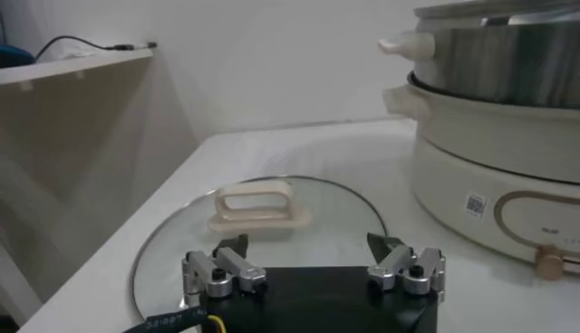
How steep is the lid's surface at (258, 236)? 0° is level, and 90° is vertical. 1°.
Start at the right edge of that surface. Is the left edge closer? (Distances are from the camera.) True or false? False.
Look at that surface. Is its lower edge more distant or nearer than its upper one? Nearer.
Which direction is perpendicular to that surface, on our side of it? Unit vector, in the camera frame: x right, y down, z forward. x=-0.11, y=-0.89, z=-0.44
